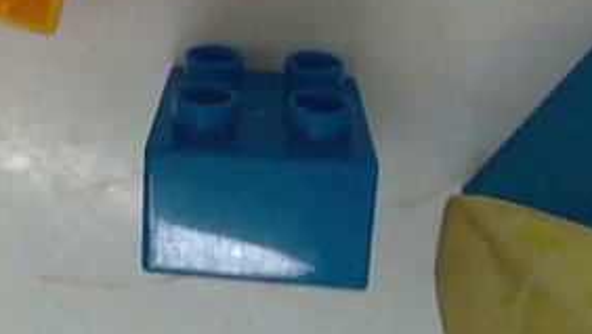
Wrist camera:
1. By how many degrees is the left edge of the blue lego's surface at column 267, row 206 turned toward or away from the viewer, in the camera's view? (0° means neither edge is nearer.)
0°
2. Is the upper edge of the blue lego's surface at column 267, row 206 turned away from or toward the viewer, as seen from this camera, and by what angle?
Toward by 29°
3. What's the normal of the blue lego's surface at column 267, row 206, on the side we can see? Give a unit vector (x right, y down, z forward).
x=0.03, y=0.45, z=-0.89
